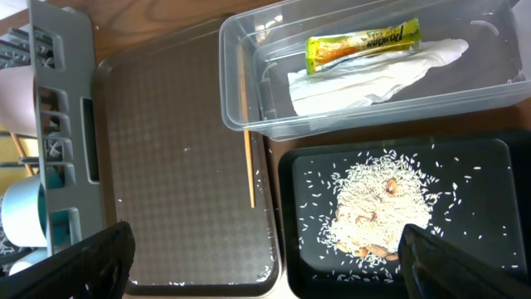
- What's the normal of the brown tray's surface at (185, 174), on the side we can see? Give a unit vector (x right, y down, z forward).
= x=-0.30, y=-0.03, z=-0.95
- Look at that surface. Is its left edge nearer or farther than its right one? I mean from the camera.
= Farther
